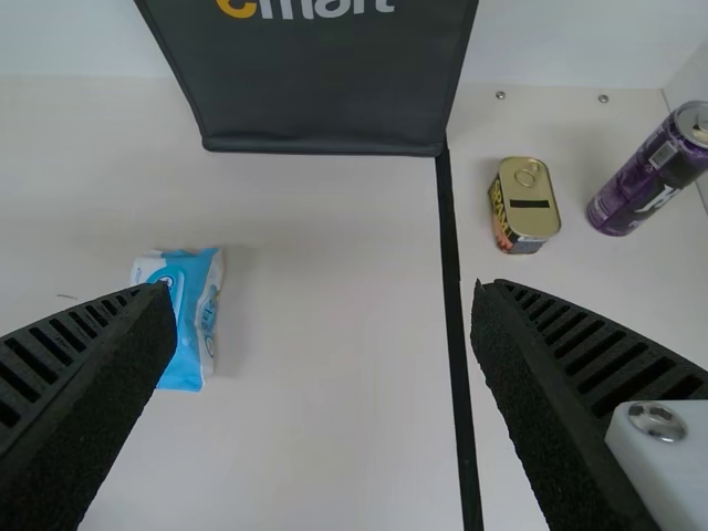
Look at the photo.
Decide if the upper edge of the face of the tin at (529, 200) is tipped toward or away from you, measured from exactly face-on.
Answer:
away
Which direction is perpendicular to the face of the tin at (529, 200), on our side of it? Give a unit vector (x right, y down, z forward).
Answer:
x=-0.03, y=-0.44, z=-0.90
